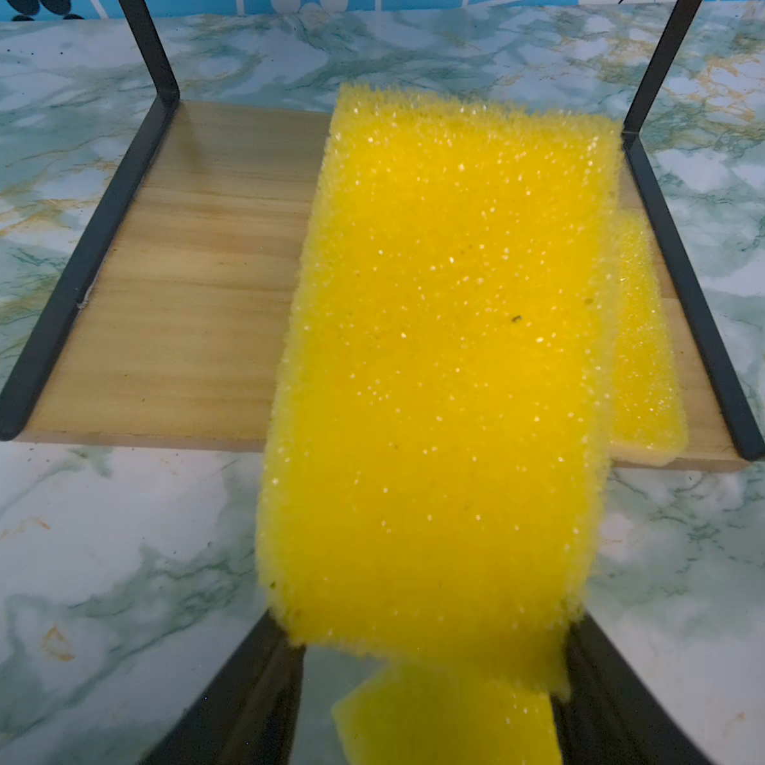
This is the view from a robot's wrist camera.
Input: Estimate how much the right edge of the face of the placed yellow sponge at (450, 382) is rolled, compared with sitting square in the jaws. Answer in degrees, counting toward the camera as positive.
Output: 0
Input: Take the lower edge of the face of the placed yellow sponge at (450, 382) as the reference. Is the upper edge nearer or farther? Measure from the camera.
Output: Farther.
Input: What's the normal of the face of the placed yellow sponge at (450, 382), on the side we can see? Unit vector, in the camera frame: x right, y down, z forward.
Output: x=-0.08, y=-0.19, z=-0.98
